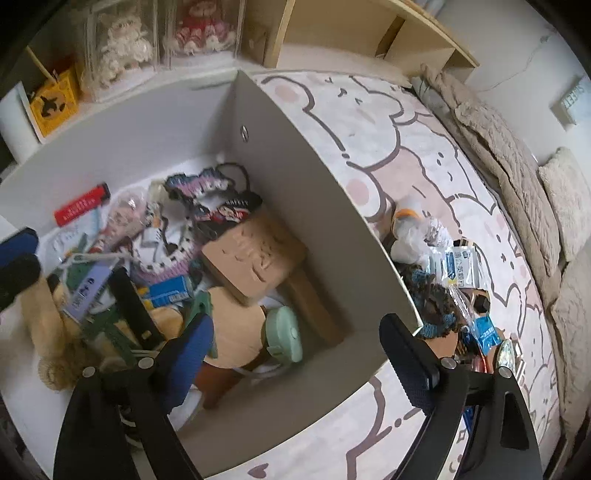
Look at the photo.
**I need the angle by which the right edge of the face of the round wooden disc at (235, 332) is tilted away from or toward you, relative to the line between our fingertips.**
15° away from me.

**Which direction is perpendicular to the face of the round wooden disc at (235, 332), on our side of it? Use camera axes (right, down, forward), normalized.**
[0.26, -0.34, -0.90]

